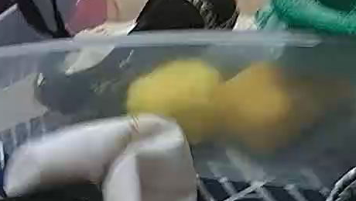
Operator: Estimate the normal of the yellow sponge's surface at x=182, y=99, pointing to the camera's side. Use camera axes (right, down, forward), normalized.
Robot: (-0.39, 0.64, -0.66)
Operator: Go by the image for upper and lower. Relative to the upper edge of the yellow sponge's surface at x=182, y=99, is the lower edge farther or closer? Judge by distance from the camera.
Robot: Farther.
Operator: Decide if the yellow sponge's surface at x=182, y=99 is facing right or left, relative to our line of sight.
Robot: Left.
